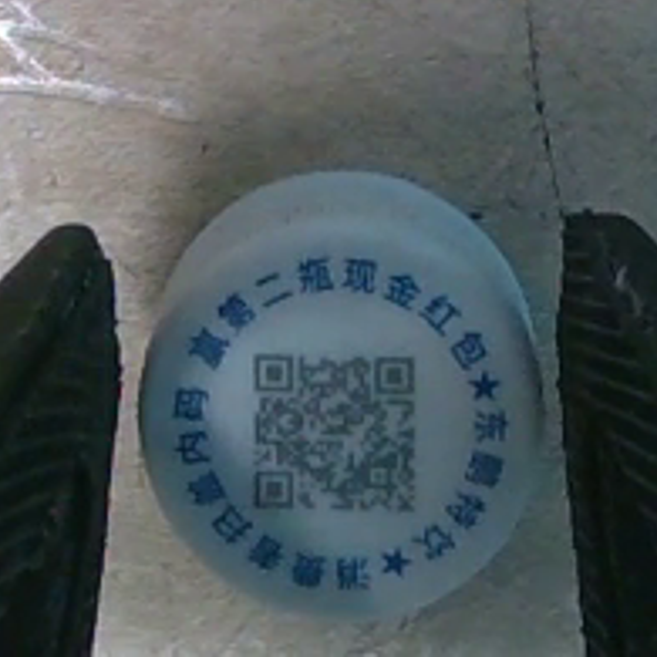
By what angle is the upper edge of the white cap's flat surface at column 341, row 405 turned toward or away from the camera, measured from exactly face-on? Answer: toward by 22 deg
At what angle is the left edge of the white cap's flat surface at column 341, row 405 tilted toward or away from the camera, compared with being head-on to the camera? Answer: toward by 1 deg
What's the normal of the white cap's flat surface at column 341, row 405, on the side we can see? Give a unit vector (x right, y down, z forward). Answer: x=0.00, y=0.33, z=-0.94
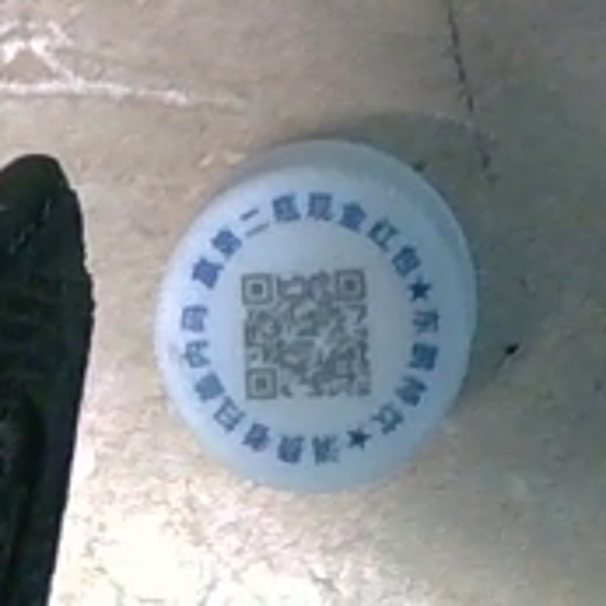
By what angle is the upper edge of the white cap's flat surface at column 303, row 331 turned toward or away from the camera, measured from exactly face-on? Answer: toward by 7 deg
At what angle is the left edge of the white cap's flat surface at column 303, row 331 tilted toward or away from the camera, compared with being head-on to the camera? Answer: away by 6 deg
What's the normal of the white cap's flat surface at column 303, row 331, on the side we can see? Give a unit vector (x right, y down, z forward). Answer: x=-0.10, y=0.10, z=-0.99
